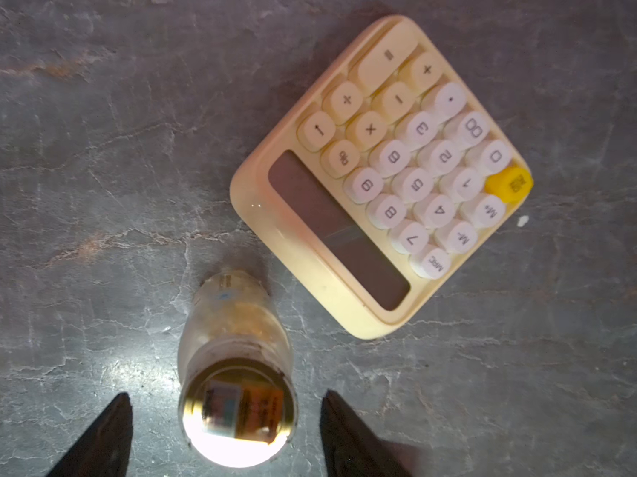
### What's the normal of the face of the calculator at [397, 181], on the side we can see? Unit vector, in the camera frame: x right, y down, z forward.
x=0.31, y=0.11, z=-0.94

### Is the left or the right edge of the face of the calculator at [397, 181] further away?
Right

